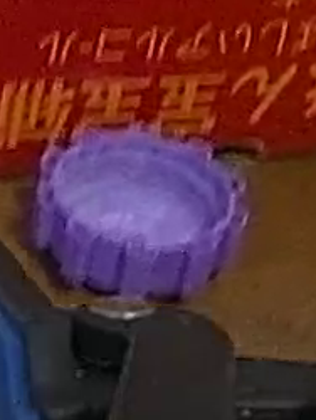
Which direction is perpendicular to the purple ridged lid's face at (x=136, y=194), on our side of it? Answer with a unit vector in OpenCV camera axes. [0.18, -0.76, -0.62]
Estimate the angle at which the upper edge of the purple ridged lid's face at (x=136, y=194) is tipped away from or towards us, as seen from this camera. 51° away
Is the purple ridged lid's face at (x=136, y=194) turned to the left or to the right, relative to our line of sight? Right
